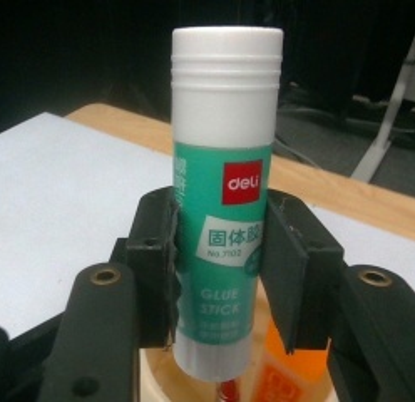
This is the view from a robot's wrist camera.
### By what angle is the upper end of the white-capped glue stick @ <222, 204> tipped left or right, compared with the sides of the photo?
4 degrees right

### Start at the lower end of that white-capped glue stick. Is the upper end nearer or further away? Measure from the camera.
nearer

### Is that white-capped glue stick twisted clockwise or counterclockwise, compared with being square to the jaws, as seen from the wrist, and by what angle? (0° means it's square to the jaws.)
1 degree clockwise

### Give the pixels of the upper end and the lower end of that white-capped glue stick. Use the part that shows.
<233, 27> and <211, 380>

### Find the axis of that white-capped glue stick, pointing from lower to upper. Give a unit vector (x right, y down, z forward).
(0.05, -0.95, -0.30)

